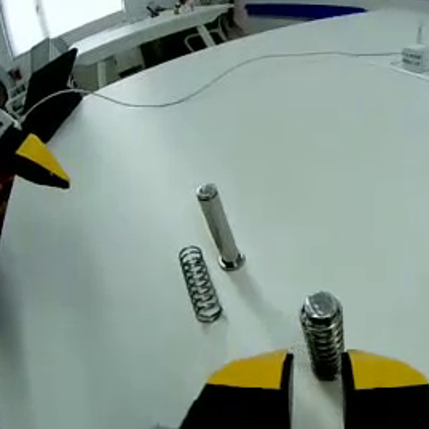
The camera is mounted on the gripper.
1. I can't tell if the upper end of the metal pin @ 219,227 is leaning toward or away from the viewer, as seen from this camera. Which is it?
Toward.
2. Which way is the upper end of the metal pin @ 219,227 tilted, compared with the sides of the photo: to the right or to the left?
Left.
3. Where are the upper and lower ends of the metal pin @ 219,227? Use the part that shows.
203,185 and 235,269
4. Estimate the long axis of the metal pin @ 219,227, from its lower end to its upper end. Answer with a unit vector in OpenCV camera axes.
[-0.27, -0.73, -0.63]
